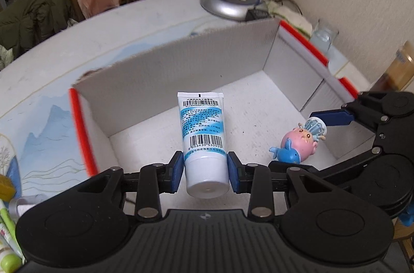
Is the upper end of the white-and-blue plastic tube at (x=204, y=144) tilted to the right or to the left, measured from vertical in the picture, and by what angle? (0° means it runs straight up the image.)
3° left
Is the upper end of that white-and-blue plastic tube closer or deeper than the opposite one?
deeper
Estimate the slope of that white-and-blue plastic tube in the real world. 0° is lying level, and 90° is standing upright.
10°
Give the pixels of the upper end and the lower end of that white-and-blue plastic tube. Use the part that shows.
(x=201, y=90) and (x=206, y=198)
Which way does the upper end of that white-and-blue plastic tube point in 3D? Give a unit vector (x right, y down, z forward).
(-0.05, -0.82, 0.57)
